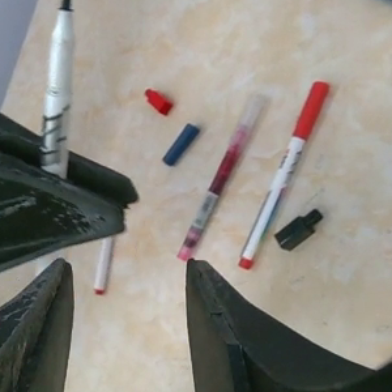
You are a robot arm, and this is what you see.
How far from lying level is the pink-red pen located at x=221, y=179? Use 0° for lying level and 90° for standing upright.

2°

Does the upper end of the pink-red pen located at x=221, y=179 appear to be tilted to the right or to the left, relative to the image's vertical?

right

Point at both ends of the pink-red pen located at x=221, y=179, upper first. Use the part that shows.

x=261, y=95 and x=182, y=260

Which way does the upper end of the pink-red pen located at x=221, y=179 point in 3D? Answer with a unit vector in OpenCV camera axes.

[0.43, -0.90, -0.03]

